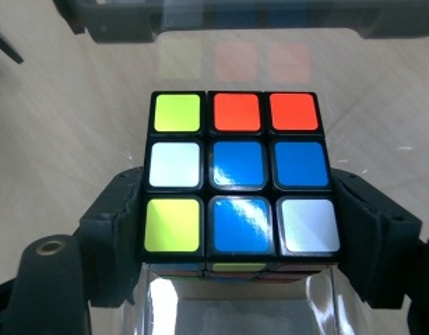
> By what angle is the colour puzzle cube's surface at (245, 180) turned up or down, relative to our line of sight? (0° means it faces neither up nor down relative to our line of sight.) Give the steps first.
Normal (right, down, forward): [0.03, -0.37, -0.93]
Result: Up by 20°.
